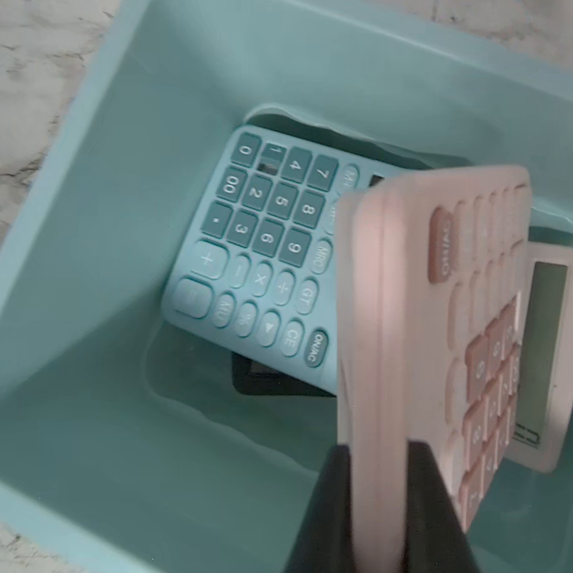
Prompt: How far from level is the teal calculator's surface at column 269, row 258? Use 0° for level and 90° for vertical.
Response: 2 degrees.

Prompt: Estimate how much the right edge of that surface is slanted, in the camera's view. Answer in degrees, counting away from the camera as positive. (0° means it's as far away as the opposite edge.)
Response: -17

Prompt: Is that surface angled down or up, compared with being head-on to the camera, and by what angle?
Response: Up by 8 degrees.

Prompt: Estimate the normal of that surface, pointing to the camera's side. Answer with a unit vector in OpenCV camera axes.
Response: x=-0.25, y=-0.07, z=-0.97

